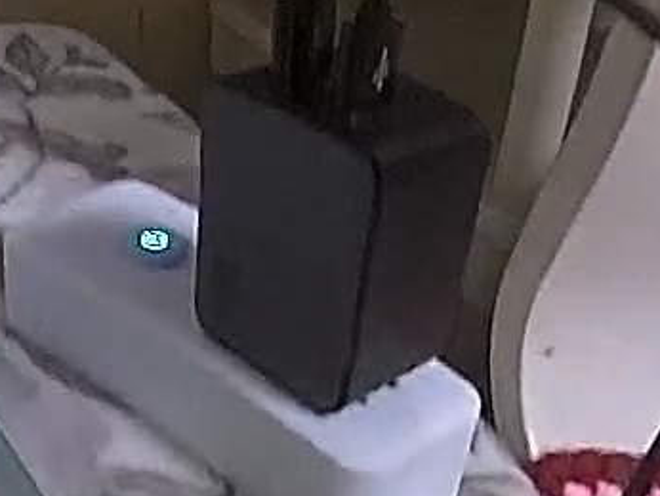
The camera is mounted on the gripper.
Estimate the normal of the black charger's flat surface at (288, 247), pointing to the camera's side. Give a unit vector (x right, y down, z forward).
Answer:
x=-0.61, y=0.35, z=-0.71
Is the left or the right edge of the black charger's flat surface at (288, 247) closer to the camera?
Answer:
right
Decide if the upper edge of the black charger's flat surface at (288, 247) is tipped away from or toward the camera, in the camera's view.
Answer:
toward
